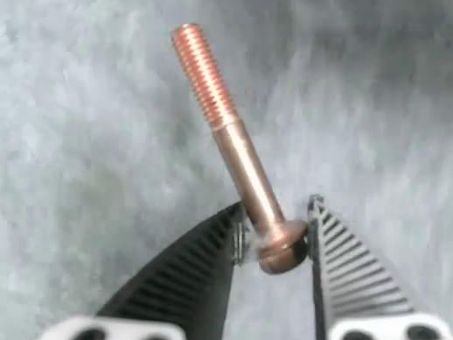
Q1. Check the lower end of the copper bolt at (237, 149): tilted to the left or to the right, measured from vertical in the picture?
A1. to the right

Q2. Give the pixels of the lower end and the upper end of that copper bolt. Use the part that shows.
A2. (292, 268) and (180, 26)

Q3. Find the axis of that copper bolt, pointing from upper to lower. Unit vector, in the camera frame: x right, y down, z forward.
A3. [0.42, 0.91, 0.01]

